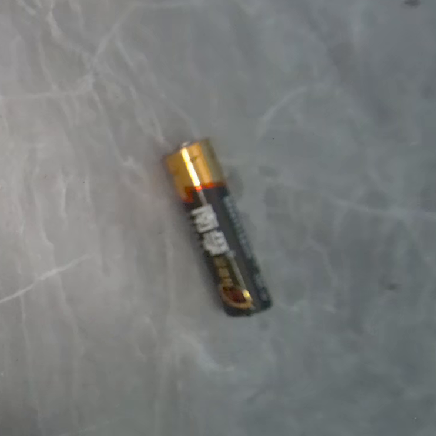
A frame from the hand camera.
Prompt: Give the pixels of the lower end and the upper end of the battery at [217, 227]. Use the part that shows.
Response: [252, 314] and [184, 144]

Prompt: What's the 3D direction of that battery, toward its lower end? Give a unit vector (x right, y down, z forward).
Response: (0.36, 0.93, 0.10)

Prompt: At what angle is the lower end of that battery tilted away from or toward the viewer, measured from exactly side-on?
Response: 7 deg away

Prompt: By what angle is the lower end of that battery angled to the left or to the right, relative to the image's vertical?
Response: 22 deg right

